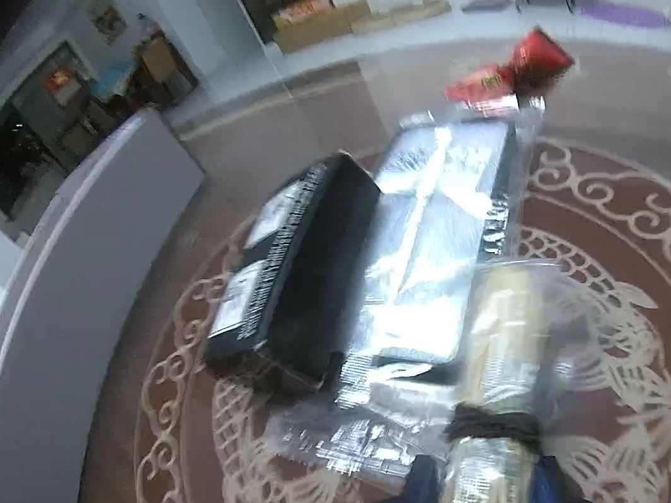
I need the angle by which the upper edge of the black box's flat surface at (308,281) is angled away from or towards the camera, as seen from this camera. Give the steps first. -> Normal (right, down, forward): (0.68, -0.21, -0.70)
Result: Away from the camera by 13 degrees.
